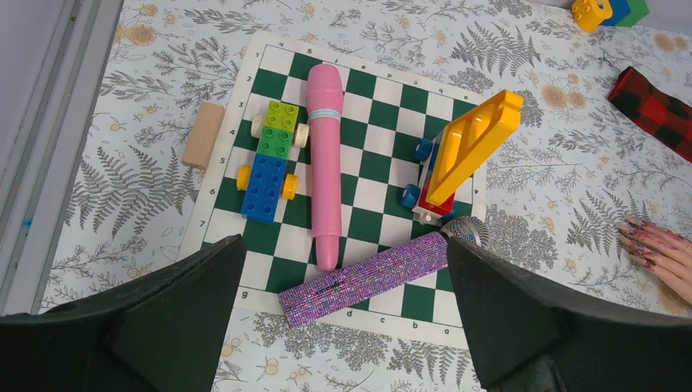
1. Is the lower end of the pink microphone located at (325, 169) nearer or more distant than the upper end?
nearer
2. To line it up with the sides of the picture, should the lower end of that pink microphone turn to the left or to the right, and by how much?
turn it 1 degree left
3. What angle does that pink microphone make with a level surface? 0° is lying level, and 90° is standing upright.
4 degrees
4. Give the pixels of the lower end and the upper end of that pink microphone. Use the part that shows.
(327, 270) and (324, 64)
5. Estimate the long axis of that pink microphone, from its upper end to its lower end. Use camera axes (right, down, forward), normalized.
[0.03, 0.97, -0.24]
